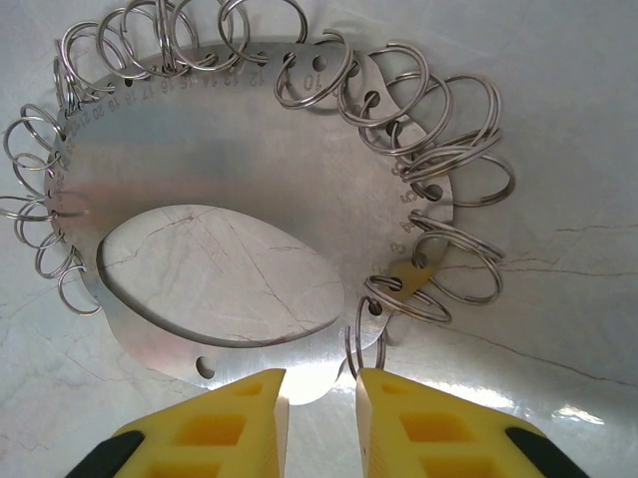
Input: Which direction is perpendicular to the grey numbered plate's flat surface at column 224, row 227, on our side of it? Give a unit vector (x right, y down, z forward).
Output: x=-0.46, y=0.19, z=-0.87
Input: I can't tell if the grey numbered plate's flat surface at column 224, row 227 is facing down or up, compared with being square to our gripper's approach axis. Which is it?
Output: up
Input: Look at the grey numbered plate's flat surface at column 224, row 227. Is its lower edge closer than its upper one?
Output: no
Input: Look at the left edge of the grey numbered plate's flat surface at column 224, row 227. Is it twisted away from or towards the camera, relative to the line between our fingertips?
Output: away
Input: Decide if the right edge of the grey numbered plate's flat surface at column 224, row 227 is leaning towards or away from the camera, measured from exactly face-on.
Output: towards
